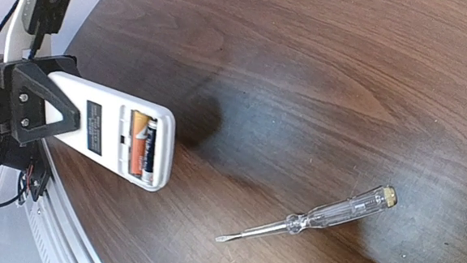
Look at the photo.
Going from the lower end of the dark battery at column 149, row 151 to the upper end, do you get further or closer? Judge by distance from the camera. Closer.
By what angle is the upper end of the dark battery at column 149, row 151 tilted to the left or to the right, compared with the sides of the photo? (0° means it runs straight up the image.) 6 deg to the right.
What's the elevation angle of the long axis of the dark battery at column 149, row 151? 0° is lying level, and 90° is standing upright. 26 deg.
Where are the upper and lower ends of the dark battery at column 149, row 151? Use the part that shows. column 153, row 119 and column 146, row 183
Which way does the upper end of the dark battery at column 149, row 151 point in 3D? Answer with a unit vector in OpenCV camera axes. x=0.23, y=-0.93, z=-0.30
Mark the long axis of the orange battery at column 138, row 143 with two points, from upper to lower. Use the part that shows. column 141, row 111 and column 135, row 175
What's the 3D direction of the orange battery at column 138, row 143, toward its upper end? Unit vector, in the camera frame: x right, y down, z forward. x=0.22, y=-0.92, z=-0.32
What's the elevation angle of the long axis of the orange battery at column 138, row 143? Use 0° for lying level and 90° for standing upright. 27 deg.
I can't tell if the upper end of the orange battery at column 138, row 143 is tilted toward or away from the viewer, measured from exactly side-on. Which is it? Toward the viewer.
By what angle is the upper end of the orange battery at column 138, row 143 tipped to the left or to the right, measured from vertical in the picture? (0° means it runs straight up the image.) 5 deg to the right.
